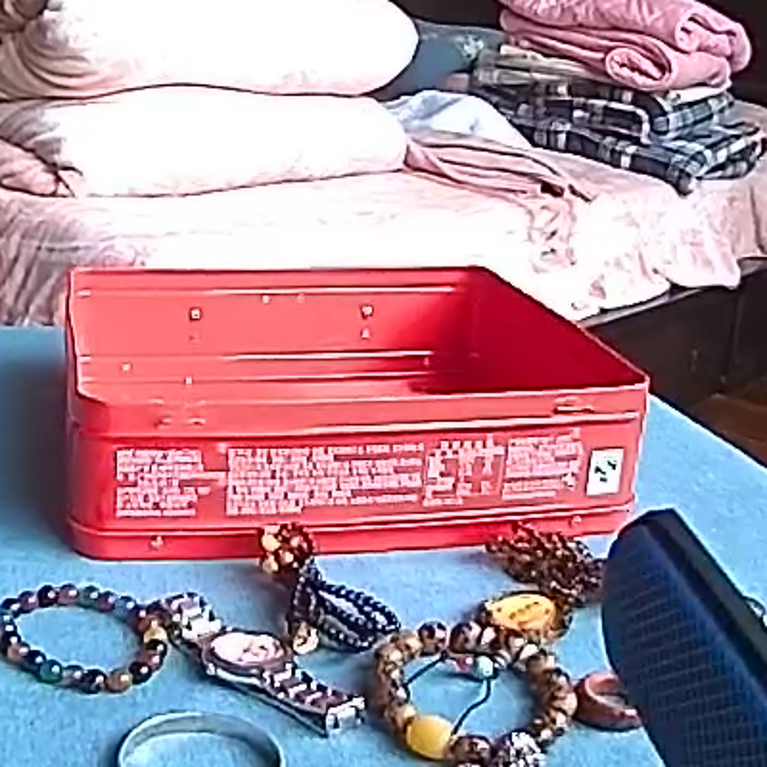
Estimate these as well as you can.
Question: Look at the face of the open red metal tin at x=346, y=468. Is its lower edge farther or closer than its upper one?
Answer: farther

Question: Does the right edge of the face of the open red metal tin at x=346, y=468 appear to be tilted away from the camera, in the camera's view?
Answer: yes

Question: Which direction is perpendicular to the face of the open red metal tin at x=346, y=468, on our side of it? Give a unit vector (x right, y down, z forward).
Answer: (0.26, 0.29, -0.92)

